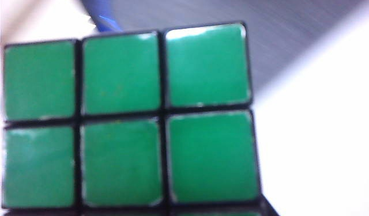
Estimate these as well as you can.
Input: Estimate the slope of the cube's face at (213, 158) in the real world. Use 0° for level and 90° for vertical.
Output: 21°
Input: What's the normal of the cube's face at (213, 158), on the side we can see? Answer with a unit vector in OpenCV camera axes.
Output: x=-0.10, y=-0.04, z=-0.99
